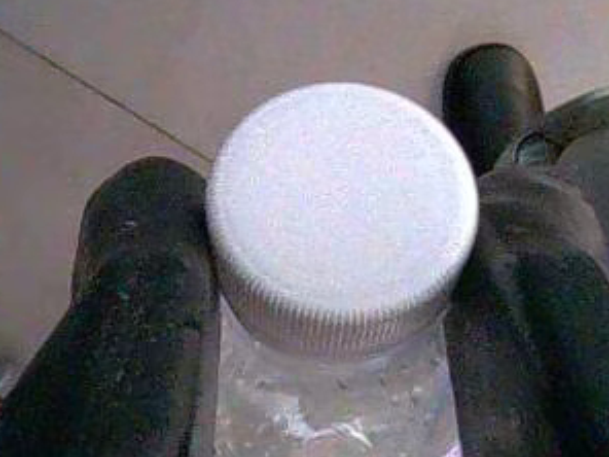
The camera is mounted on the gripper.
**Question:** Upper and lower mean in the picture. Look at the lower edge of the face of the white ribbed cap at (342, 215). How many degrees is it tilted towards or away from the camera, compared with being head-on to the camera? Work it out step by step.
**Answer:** Normal (right, down, forward): x=0.05, y=-0.40, z=-0.91
Result: 25 deg towards.

